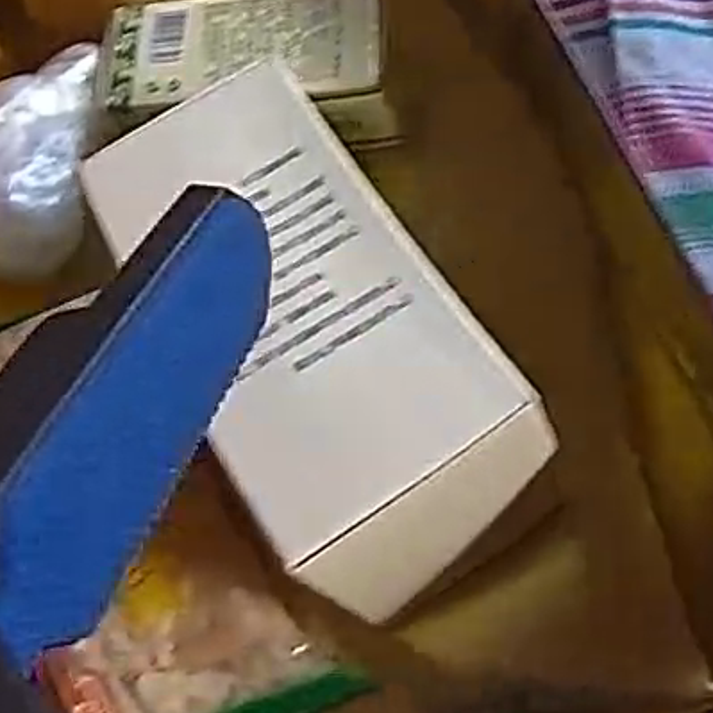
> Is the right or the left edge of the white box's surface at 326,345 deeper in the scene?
the left edge
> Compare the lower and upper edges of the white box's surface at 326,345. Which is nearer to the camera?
the lower edge
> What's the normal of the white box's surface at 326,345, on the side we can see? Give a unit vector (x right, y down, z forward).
x=-0.26, y=-0.40, z=-0.88
